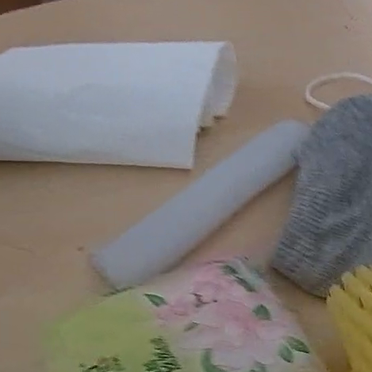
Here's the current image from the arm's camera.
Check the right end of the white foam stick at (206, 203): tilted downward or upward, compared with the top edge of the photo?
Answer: Up
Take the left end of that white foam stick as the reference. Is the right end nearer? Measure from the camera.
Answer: No
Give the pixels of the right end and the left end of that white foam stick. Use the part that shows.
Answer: (309, 127) and (108, 284)
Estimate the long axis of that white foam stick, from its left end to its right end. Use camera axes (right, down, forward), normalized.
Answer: (0.72, -0.52, 0.46)
